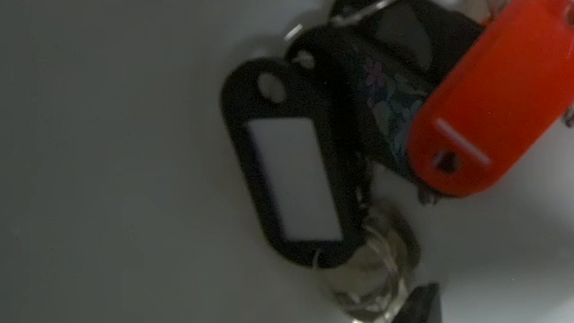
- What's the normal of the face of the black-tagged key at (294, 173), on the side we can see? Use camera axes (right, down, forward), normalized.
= (-0.48, 0.45, -0.75)
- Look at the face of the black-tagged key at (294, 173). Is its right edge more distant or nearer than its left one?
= nearer
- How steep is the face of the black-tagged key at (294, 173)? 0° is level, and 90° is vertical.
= 2°
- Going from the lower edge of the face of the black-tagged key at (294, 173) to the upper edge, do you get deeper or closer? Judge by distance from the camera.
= closer
